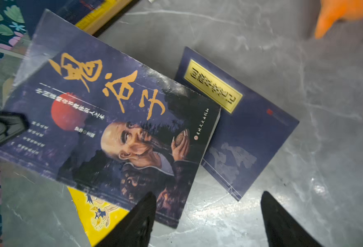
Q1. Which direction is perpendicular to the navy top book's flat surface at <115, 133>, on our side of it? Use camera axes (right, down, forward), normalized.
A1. x=-0.05, y=0.00, z=-1.00

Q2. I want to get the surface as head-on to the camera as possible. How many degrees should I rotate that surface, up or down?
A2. Turn it up by 4°.

